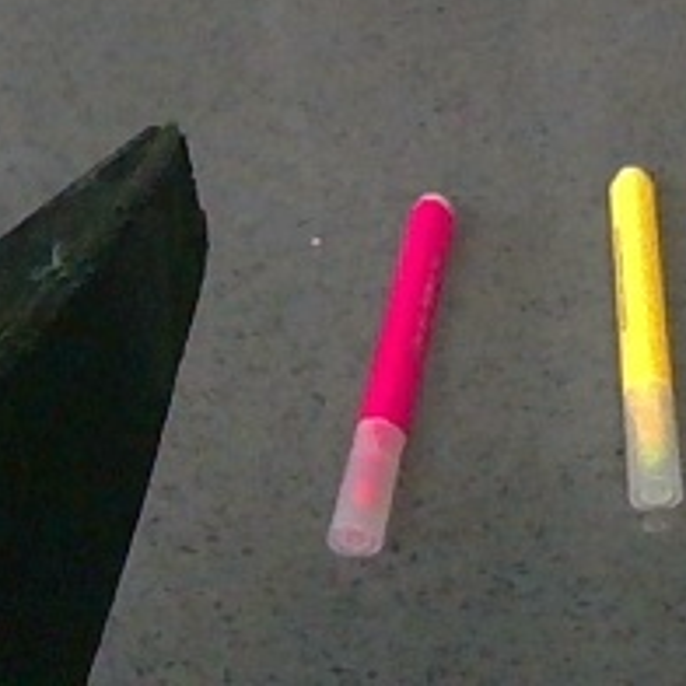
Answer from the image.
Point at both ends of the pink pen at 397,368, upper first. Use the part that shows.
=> 439,195 and 351,556
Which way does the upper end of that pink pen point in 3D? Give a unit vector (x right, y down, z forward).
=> (0.21, -0.76, 0.61)
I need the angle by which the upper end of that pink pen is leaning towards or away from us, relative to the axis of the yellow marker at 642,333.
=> Towards us by 1°.
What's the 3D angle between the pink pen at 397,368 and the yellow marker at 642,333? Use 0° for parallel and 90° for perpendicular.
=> 6°.
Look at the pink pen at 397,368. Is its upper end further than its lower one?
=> Yes.
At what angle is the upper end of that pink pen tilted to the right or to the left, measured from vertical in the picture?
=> To the right by 14°.
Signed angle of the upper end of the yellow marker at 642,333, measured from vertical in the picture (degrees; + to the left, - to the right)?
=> 4
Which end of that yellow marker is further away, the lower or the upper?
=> The upper end.
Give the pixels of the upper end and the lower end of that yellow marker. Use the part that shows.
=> 632,169 and 653,509
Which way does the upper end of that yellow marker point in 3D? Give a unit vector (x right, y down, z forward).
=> (0.10, -0.77, 0.63)
